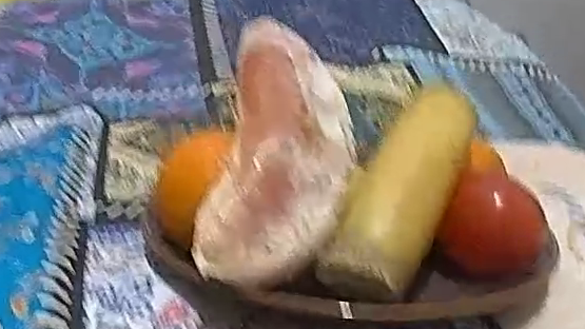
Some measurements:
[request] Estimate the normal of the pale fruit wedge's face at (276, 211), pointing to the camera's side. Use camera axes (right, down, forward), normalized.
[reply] (0.16, -0.36, -0.92)
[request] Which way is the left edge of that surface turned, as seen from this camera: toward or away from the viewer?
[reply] toward the viewer
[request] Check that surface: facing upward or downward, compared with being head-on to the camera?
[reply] upward
